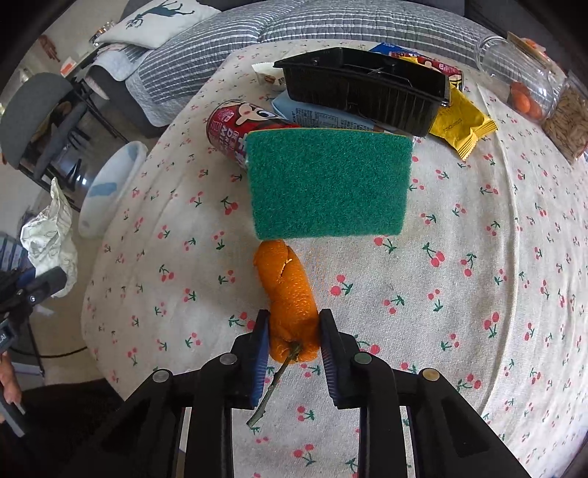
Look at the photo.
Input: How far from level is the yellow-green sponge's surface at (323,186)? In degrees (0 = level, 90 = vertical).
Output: 52 degrees
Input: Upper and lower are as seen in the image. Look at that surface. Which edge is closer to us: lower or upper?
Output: Upper
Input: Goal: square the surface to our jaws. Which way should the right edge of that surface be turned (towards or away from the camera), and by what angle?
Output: 0 degrees
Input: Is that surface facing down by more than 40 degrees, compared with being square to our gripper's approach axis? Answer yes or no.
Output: No
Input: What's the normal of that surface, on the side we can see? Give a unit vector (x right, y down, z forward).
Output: [-0.01, 0.47, -0.88]
